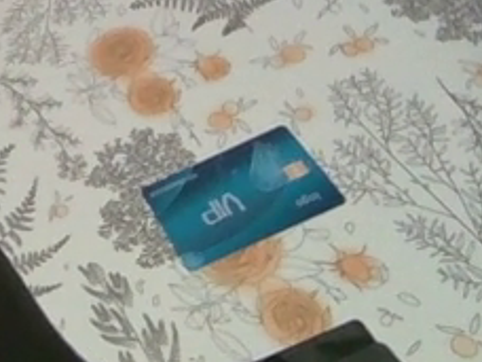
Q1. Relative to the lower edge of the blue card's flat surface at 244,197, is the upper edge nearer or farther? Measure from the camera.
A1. Farther

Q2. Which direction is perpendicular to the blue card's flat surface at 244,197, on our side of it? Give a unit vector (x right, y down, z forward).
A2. x=-0.11, y=-0.55, z=-0.82

